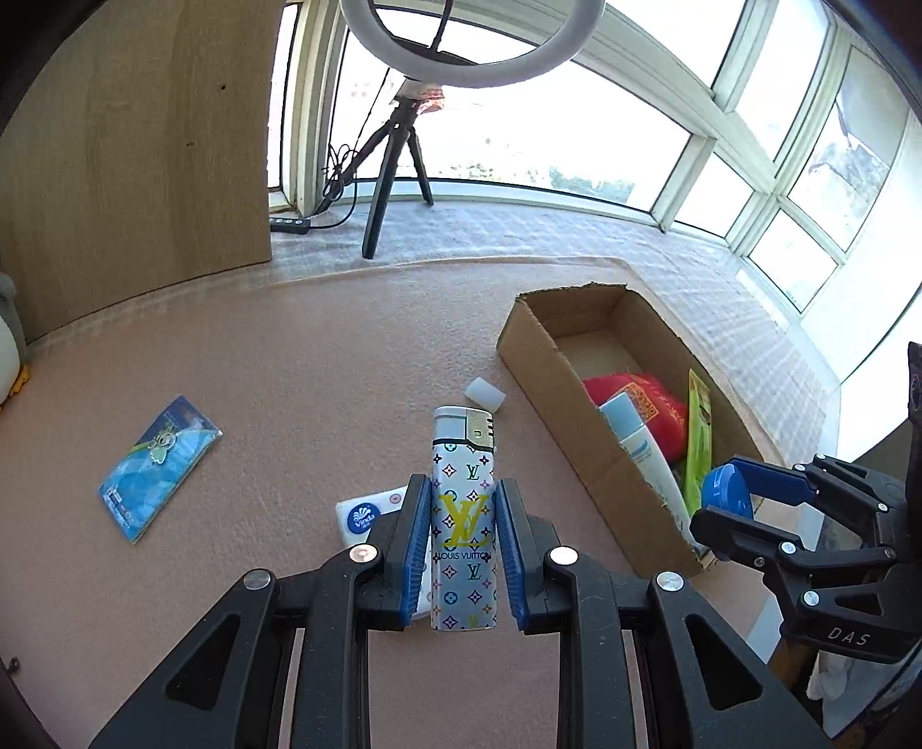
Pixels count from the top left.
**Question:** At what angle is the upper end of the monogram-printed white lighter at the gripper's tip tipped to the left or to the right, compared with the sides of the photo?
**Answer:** 1° left

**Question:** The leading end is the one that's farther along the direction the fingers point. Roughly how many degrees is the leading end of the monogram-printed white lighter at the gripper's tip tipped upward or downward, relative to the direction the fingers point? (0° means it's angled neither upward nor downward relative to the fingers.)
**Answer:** 49° up

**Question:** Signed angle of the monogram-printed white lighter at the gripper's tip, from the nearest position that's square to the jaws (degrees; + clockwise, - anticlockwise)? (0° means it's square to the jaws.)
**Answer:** -1

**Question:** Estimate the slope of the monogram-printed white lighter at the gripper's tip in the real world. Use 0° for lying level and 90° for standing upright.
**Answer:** 11°

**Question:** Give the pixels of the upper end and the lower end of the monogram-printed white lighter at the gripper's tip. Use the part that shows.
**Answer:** x=463, y=406 and x=467, y=631

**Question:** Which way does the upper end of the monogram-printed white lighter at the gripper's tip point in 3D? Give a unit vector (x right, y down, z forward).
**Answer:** [-0.01, -0.88, 0.48]

